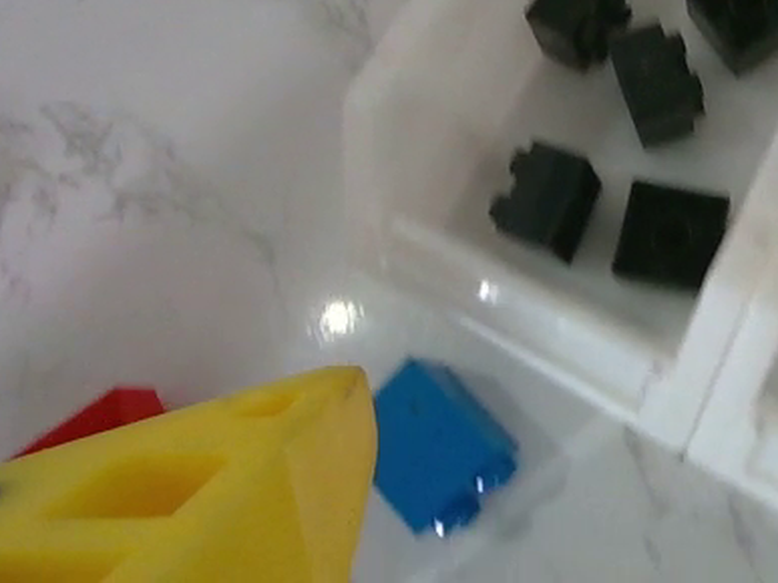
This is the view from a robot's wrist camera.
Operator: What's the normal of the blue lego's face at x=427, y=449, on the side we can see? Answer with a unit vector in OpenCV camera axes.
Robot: x=-0.39, y=-0.16, z=-0.91
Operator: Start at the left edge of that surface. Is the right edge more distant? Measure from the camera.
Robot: no
